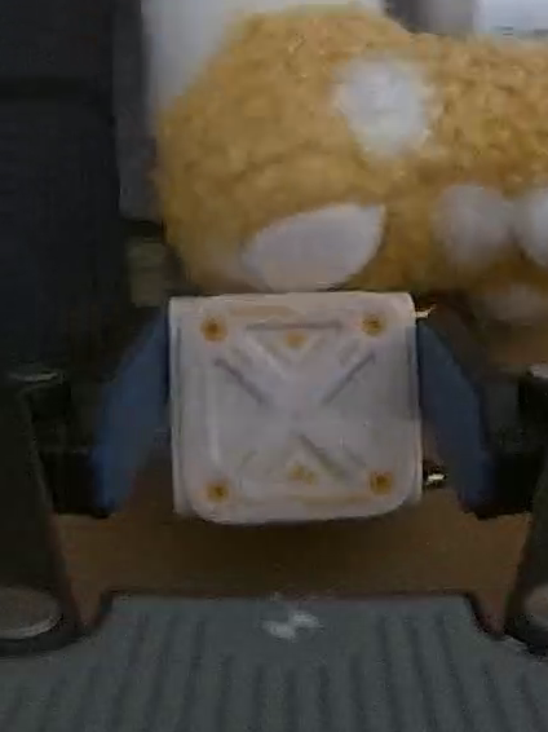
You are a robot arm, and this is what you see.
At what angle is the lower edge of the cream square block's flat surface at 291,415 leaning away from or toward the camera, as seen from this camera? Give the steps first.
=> Normal (right, down, forward): [-0.02, 0.03, -1.00]
Result: 5 degrees away
